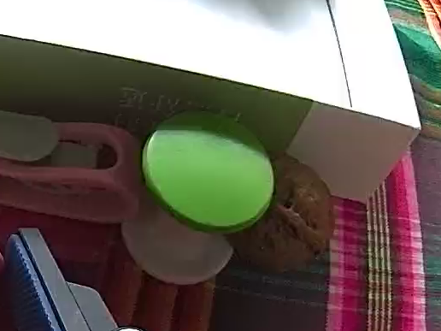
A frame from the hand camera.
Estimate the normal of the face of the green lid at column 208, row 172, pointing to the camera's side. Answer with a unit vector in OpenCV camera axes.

(0.29, -0.57, -0.77)

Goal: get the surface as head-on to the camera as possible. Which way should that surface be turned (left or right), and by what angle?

Turn it left by 19 degrees.

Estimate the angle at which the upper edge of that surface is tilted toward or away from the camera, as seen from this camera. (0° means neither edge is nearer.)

Away by 36 degrees.

